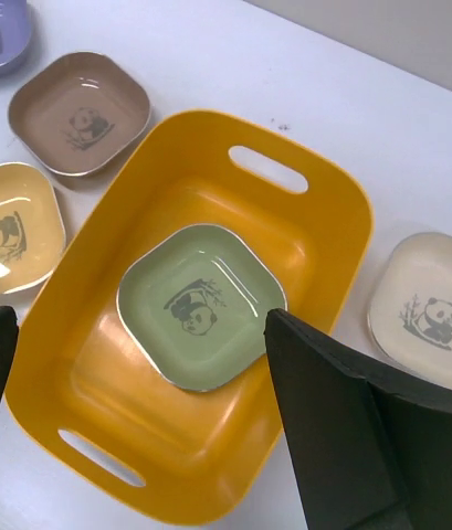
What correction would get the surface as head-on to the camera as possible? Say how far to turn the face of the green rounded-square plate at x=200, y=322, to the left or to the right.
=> turn it 2° left
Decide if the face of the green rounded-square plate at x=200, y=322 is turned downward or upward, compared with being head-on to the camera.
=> up
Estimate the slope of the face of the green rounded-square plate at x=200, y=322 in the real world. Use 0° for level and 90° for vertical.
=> 3°
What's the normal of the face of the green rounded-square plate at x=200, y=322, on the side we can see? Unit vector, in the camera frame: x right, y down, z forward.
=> (0.08, -0.30, -0.95)
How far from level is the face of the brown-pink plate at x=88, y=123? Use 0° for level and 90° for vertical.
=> 2°
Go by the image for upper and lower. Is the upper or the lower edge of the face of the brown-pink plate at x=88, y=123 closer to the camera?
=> lower
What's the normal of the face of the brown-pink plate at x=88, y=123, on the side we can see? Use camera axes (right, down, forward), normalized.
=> (0.10, -0.25, -0.96)
